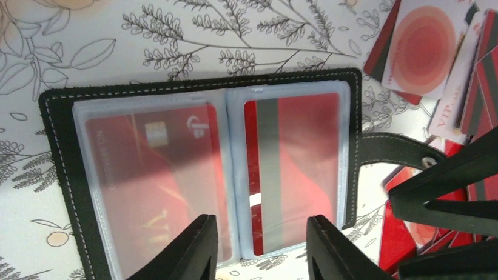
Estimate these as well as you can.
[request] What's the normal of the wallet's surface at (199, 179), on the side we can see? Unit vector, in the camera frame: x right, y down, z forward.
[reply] (0.26, 0.24, -0.93)
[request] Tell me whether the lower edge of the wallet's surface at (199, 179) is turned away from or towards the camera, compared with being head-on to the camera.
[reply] Away
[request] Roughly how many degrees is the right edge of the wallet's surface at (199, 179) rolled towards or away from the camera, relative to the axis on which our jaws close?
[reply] Away by 18 degrees
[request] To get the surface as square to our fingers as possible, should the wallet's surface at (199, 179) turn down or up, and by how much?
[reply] Turn it down by 11 degrees
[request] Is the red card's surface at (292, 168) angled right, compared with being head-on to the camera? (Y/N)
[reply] Y
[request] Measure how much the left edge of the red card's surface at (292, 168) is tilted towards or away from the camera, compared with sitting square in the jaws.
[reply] Towards by 21 degrees
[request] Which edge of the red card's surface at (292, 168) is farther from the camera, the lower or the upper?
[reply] Lower
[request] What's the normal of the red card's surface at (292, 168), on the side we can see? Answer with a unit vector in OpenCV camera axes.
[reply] (0.30, 0.24, -0.92)
